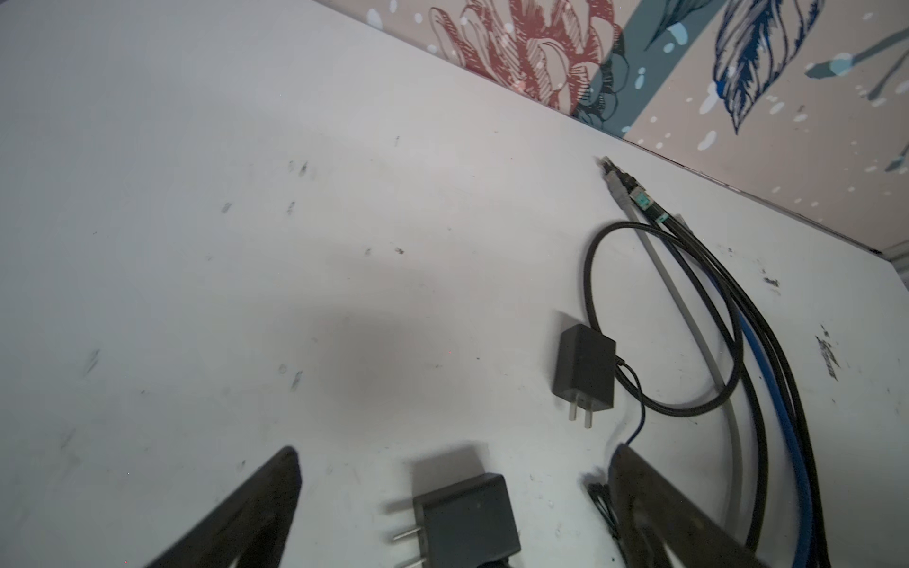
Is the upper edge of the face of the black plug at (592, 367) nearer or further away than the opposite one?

Further away.

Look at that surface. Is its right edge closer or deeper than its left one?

Deeper.

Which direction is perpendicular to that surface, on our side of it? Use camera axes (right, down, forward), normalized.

x=0.31, y=-0.43, z=-0.85

